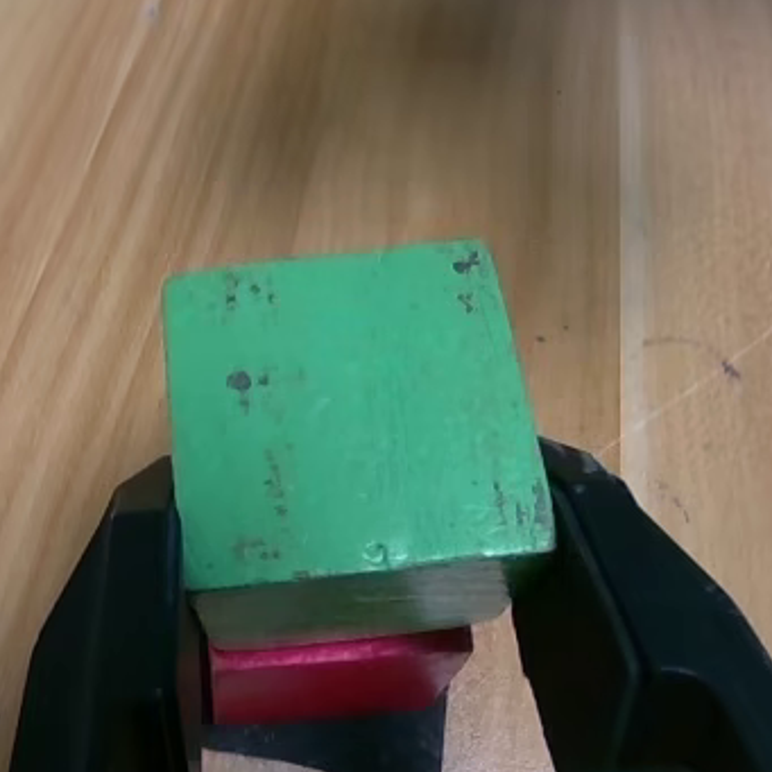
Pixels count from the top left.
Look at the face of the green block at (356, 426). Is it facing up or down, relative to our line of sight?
Up.
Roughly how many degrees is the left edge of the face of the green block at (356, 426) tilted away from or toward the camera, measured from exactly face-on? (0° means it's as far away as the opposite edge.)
2° toward.
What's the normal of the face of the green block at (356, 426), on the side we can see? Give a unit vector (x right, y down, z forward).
[0.05, -0.44, -0.90]
